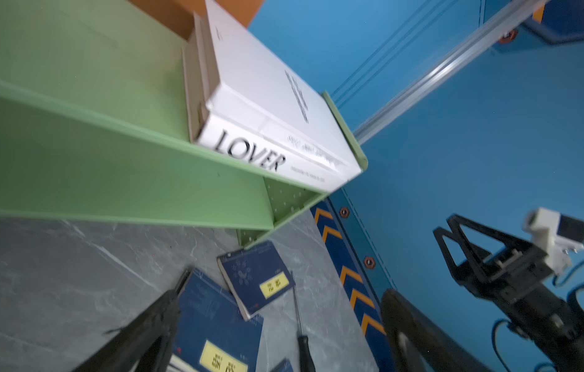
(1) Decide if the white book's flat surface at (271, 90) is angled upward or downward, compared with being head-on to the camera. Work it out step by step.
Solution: Normal (right, down, forward): [0.71, -0.50, -0.50]
Result: Upward
